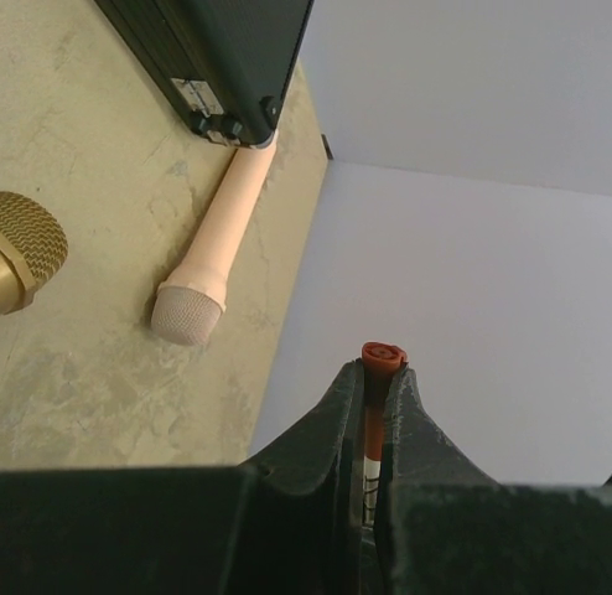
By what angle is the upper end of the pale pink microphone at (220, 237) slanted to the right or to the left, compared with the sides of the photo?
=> To the right by 24°
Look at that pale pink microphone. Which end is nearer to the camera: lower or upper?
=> The lower end
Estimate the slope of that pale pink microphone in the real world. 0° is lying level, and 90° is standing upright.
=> 4°
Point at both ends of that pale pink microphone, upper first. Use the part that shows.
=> (266, 132) and (174, 343)
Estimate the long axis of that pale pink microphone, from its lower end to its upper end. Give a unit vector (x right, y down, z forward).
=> x=0.22, y=-0.81, z=0.55
